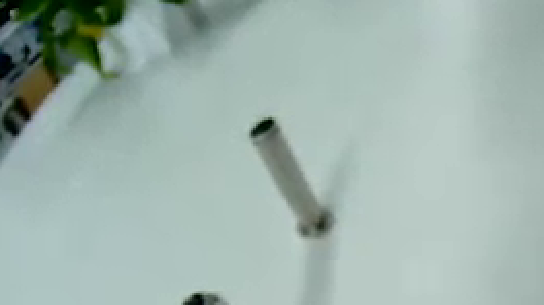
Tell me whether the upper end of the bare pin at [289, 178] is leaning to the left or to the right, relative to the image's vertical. left
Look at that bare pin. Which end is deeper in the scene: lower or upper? lower
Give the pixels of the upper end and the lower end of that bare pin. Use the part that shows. [259, 121] and [321, 235]
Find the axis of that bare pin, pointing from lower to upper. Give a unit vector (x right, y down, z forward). x=-0.42, y=-0.73, z=-0.54
